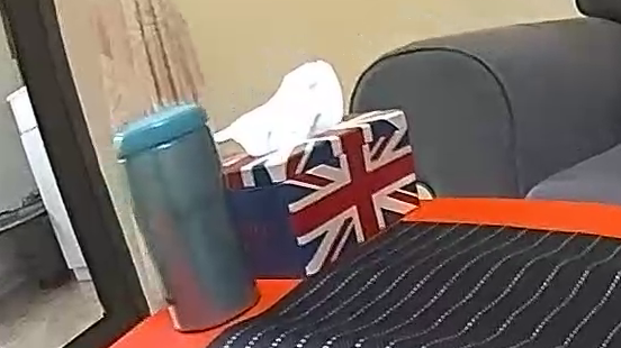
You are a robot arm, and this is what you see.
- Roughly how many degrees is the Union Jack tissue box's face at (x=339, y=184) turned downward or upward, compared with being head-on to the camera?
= 2° up
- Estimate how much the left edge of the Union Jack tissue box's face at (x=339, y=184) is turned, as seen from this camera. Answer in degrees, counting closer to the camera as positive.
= 51
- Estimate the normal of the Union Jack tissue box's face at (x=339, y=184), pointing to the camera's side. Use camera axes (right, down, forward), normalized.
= [0.75, -0.04, -0.66]
